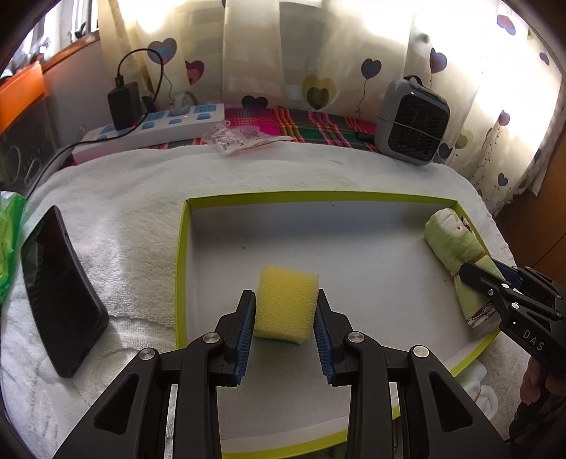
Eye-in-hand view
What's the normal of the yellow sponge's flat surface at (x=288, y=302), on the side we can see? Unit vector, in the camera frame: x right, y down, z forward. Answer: (0.04, -0.45, -0.89)
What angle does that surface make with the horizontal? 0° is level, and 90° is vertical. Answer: 12°.
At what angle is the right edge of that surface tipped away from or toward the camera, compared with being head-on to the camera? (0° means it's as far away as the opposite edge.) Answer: 4° away.
